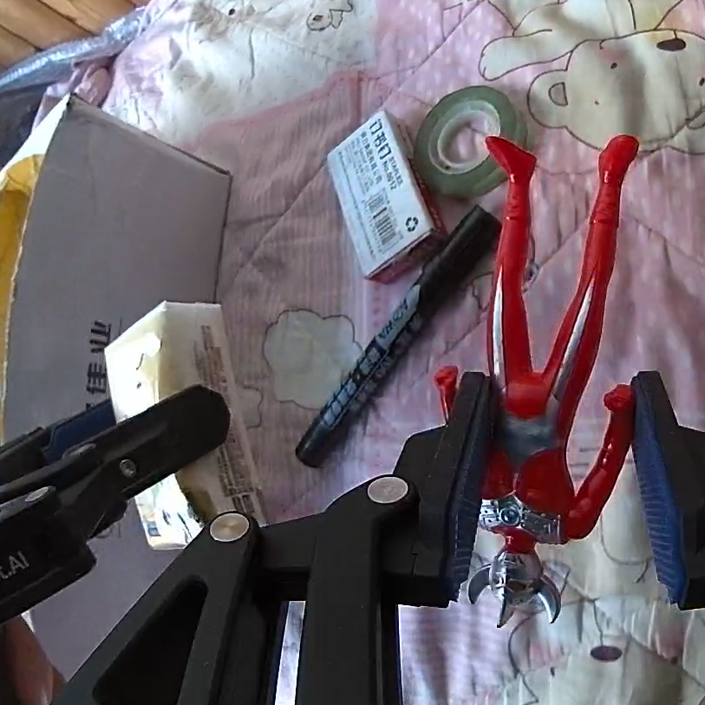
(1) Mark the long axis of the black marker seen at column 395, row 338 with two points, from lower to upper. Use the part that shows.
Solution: column 301, row 461 and column 493, row 215
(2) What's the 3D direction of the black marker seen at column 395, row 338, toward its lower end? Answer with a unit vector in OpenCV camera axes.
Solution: [-0.57, 0.73, 0.37]
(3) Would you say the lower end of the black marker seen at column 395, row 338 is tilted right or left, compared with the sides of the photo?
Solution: left
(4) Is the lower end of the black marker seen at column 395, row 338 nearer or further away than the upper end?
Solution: further away
